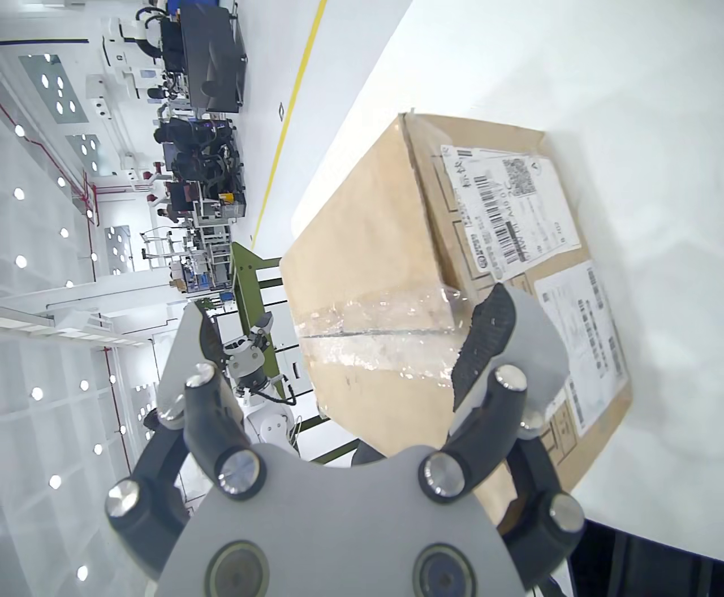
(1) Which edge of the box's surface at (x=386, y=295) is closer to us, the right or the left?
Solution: Right.
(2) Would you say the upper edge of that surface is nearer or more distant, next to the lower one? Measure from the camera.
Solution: Nearer.
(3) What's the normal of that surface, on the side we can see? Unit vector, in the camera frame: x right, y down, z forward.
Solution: (-0.83, 0.24, -0.50)
